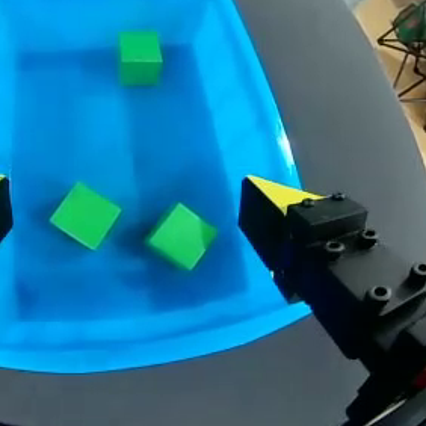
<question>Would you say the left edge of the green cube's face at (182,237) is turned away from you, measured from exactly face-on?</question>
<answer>nope</answer>
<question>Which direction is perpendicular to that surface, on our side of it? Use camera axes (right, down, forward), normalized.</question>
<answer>[0.33, -0.17, -0.93]</answer>
